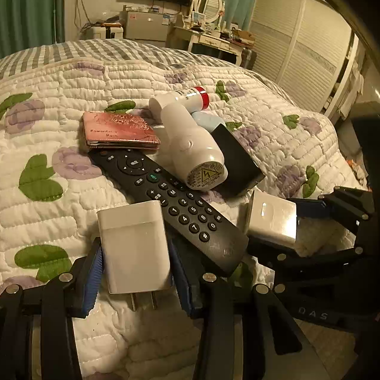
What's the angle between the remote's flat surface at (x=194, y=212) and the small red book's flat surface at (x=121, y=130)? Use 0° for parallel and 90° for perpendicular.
13 deg.
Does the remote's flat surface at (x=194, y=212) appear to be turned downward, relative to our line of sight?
No.
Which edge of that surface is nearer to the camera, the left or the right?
The left edge.
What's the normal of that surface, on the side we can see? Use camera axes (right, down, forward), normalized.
x=0.30, y=-0.60, z=-0.74
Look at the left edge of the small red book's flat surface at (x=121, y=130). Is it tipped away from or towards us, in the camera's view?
Towards us.
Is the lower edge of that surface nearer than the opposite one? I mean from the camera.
Yes.
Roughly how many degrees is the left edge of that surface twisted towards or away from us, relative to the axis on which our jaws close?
Towards us by 13 deg.
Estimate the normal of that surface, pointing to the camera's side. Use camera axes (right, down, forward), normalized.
x=0.43, y=-0.69, z=-0.58
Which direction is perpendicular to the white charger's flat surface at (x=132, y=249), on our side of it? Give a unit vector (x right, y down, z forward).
x=0.09, y=-0.25, z=-0.96
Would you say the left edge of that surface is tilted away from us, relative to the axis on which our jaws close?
Yes.
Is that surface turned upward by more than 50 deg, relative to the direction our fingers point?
No.
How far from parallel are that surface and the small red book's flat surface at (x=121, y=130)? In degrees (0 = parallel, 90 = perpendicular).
39 deg.
